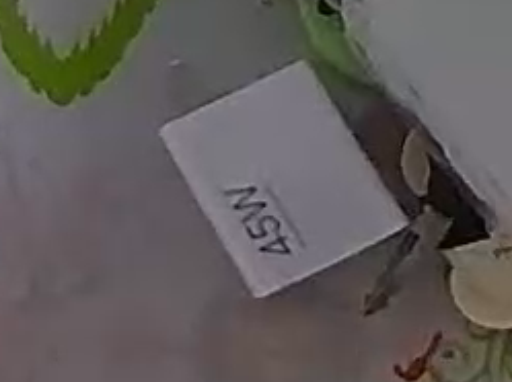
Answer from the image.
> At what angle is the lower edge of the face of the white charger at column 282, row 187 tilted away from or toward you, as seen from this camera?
4° toward me.
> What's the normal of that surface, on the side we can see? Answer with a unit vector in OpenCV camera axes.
[-0.04, -0.07, -1.00]
